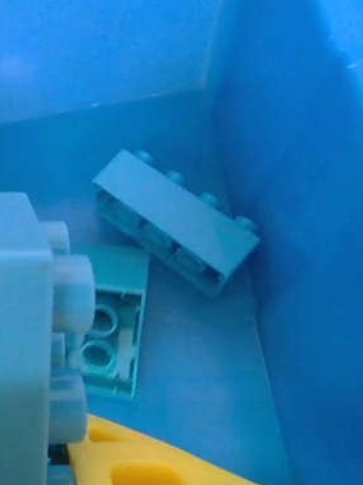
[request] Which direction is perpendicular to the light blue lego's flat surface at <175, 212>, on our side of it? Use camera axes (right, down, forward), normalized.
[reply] [0.09, -0.34, -0.93]
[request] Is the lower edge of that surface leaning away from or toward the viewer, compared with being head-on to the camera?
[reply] Toward.
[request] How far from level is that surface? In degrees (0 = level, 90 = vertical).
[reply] 1 degree.
